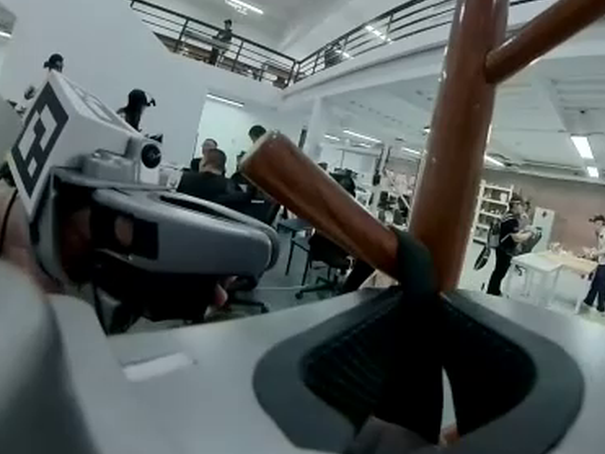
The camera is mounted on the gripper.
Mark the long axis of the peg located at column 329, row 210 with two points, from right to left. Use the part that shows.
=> column 406, row 265 and column 252, row 147
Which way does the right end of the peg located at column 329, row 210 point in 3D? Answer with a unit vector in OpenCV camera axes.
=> (0.78, 0.54, 0.32)
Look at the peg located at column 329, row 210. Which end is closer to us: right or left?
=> left
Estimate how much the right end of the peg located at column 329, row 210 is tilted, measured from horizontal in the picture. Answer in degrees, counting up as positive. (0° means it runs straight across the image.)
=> -37
